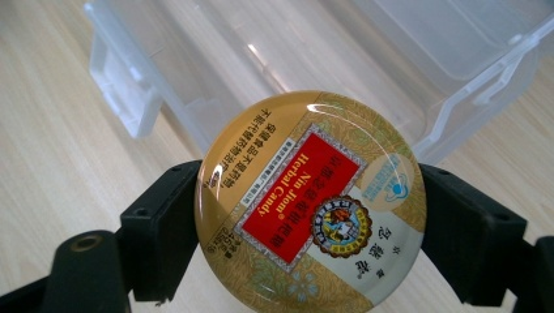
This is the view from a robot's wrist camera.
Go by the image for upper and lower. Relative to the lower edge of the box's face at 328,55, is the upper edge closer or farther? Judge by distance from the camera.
Farther.

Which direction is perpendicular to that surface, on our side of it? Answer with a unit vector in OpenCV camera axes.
(0.03, -0.25, -0.97)

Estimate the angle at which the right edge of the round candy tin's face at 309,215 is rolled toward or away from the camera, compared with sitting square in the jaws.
1 degree toward the camera.

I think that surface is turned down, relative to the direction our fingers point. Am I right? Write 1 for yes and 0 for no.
0

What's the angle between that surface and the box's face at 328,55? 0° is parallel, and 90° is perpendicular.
8 degrees.

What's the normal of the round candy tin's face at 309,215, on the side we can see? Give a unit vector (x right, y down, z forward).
(0.00, -0.13, -0.99)

